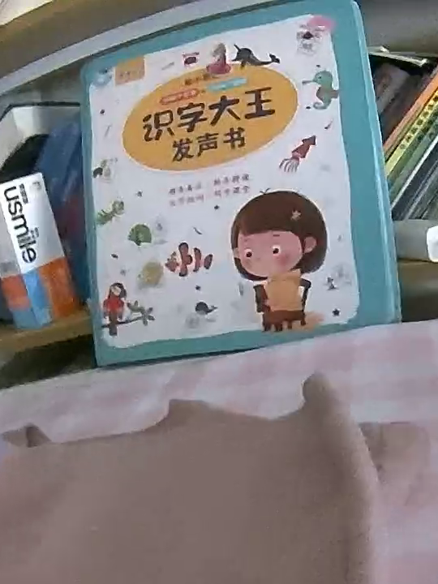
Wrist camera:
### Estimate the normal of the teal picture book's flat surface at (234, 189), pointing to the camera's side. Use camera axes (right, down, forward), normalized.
x=-0.39, y=-0.07, z=-0.92

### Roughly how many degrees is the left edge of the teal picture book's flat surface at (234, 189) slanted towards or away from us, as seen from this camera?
22 deg away.

